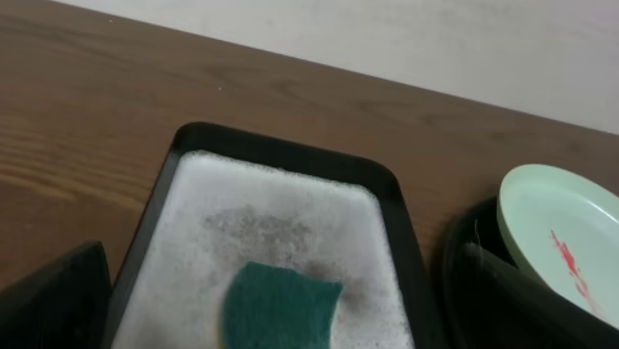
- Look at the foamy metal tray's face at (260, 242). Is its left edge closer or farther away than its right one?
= Closer.
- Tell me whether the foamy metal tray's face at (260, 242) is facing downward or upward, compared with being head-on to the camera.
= Up.
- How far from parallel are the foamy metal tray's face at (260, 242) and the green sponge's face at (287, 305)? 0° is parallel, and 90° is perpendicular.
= 2 degrees.
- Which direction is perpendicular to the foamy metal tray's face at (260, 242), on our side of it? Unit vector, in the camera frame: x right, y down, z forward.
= x=0.29, y=-0.74, z=-0.61
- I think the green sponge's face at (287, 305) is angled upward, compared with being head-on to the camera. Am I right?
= Yes.
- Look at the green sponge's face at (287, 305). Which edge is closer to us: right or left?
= Left.
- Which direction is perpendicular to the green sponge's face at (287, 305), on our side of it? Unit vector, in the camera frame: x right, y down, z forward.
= x=0.32, y=-0.72, z=-0.61
